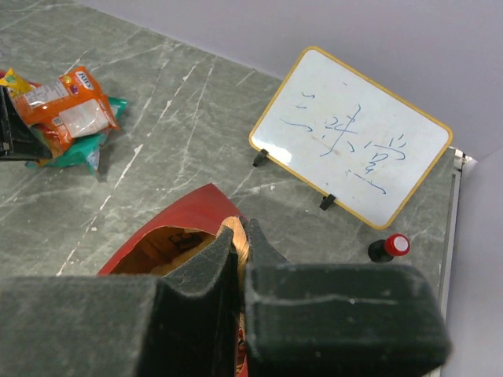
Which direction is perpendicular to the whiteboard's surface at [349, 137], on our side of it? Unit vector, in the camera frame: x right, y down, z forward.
(-0.18, 0.07, -0.98)
